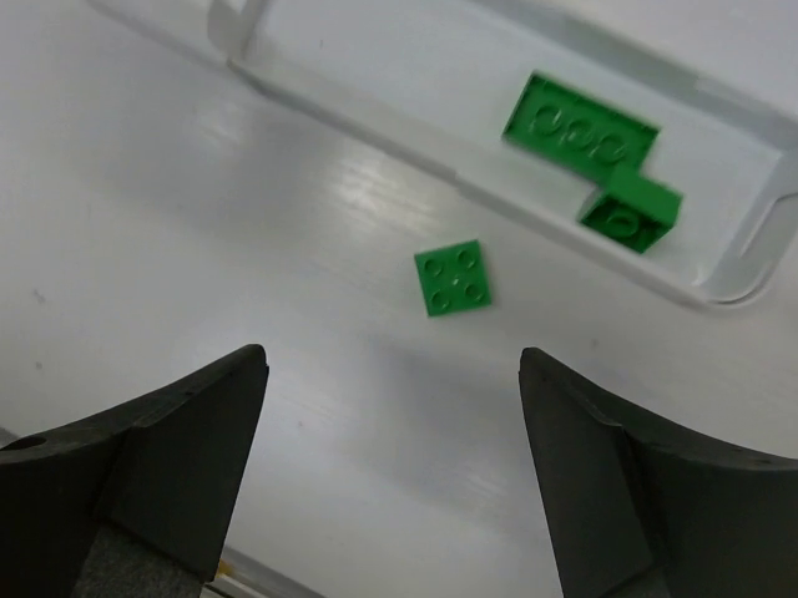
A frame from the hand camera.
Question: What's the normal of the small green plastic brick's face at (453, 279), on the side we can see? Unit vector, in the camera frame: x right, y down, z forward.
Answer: [-0.08, 0.09, -0.99]

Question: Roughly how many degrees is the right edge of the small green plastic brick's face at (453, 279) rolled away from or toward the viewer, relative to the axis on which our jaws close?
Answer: Toward the viewer by 3 degrees

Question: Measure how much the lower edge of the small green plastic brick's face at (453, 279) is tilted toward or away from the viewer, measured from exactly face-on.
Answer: Away from the viewer by 3 degrees

